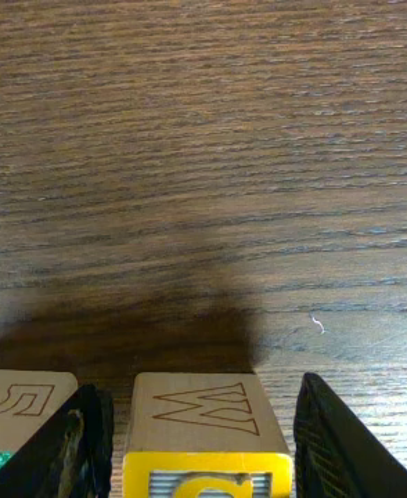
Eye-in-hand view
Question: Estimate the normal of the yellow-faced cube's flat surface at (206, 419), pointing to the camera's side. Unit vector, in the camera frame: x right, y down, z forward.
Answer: x=0.03, y=-0.98, z=-0.19

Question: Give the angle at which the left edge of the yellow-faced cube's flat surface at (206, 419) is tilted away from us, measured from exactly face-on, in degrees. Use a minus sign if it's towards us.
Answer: -4

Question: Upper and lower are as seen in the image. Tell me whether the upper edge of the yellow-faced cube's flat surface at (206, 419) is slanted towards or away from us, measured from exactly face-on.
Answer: Away

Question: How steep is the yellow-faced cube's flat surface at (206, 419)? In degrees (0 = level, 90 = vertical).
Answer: 90 deg

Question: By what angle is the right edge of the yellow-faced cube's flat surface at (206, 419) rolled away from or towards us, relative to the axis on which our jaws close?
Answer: 1 deg away

